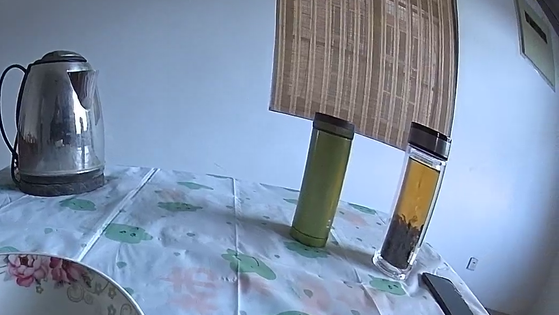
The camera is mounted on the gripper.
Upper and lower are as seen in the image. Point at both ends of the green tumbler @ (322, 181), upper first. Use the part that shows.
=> (335, 116) and (305, 244)
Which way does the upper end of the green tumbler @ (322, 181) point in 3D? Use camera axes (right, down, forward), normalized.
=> x=0.21, y=-0.97, z=-0.13
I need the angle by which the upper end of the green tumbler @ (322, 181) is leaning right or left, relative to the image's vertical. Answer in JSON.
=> {"direction": "right", "degrees": 13}
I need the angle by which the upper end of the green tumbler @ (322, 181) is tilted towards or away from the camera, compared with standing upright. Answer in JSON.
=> {"direction": "away", "degrees": 2}
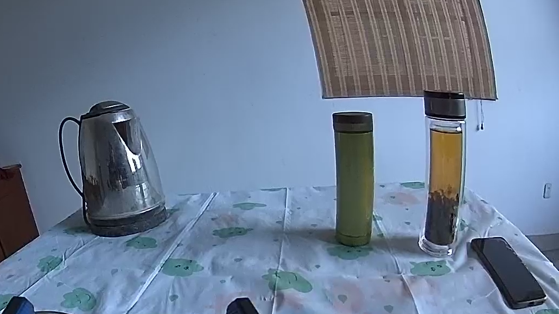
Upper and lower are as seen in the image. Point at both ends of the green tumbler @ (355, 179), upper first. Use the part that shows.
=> (353, 112) and (352, 246)
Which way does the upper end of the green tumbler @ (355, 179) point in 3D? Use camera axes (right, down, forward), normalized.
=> x=-0.06, y=-0.98, z=-0.20
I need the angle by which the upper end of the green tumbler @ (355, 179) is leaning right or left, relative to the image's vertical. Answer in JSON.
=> {"direction": "none", "degrees": 0}
